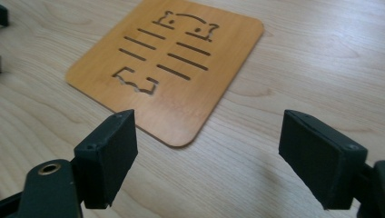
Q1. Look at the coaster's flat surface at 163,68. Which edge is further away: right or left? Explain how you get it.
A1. Normal (right, down, forward): x=-0.13, y=-0.48, z=-0.86
Result: Left

